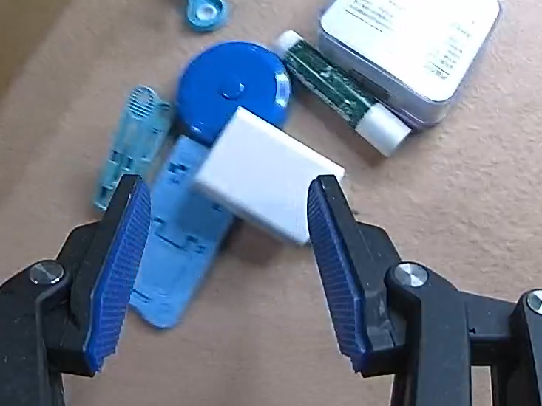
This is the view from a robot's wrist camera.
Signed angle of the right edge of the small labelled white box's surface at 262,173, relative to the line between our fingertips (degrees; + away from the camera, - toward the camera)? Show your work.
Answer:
Normal (right, down, forward): [0.19, 0.04, -0.98]
Line between the fingertips: [1.00, -0.01, 0.10]
Result: 6
